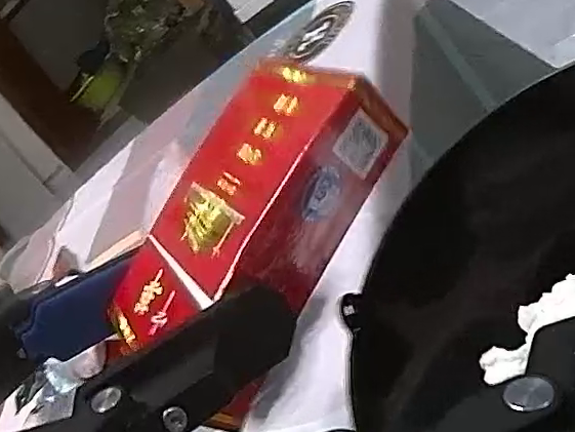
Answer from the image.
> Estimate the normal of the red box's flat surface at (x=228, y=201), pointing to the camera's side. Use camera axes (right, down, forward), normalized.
[-0.70, -0.45, -0.56]
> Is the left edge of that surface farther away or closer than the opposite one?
Farther away.
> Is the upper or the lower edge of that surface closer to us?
Lower.
